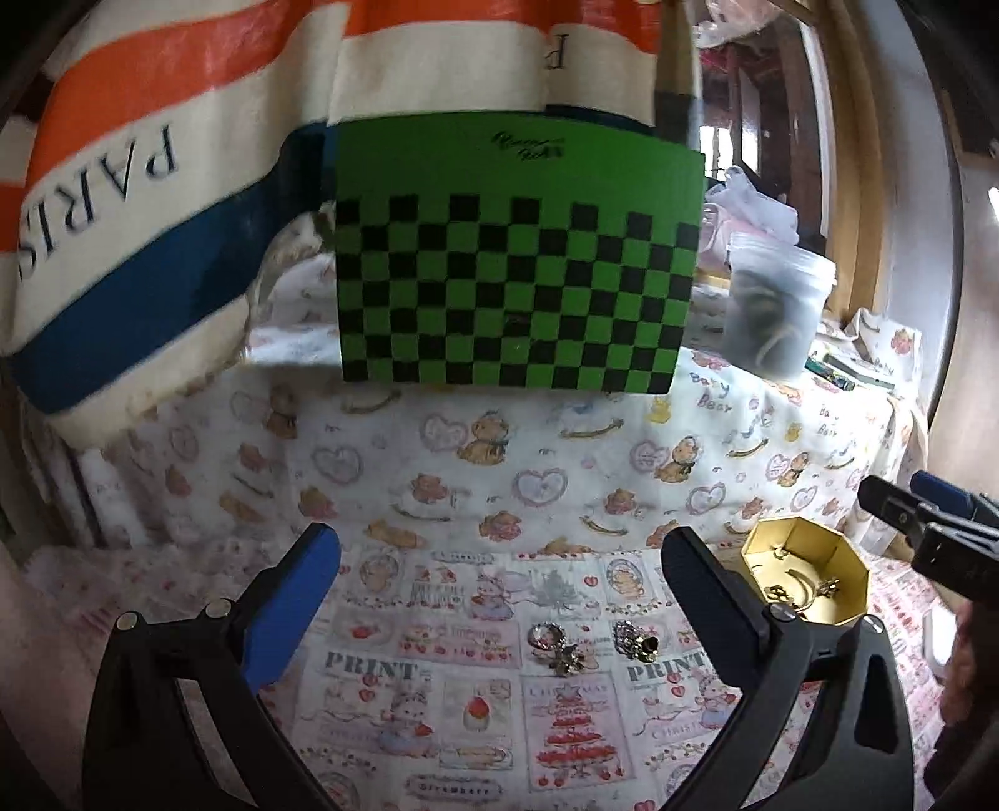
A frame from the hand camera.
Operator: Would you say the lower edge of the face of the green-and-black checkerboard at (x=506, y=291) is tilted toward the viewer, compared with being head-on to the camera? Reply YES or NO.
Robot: NO
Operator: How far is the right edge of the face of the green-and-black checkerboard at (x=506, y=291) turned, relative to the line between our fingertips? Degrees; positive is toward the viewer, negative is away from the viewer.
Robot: -1
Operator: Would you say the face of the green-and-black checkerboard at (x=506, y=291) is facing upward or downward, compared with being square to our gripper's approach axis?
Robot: Down
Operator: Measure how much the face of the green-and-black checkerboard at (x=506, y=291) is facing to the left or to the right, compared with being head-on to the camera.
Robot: Right by 3 deg
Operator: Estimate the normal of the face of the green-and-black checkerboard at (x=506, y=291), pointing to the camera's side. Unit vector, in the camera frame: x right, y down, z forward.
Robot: (0.04, 0.47, -0.88)
